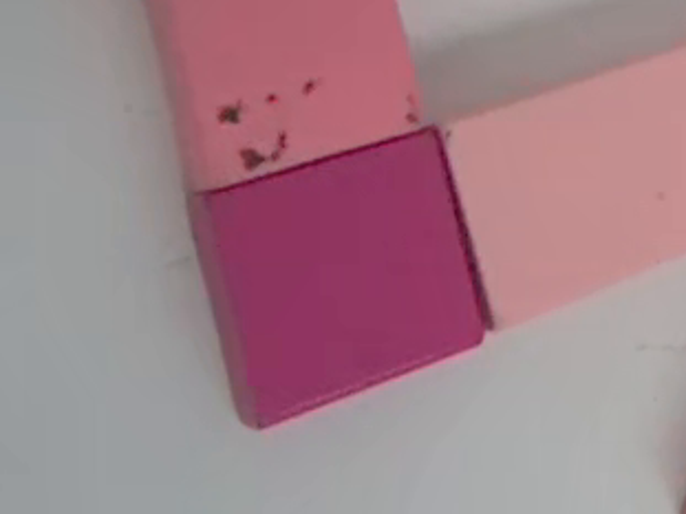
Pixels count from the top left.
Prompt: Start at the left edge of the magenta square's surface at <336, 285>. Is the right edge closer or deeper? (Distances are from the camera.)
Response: Deeper.

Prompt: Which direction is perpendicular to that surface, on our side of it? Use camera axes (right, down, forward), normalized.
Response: x=0.25, y=0.01, z=-0.97

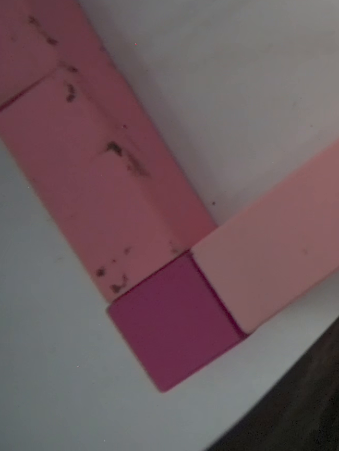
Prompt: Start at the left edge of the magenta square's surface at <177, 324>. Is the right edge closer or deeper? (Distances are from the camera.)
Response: Closer.

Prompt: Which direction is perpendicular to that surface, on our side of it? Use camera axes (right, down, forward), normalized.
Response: x=-0.66, y=0.23, z=-0.72

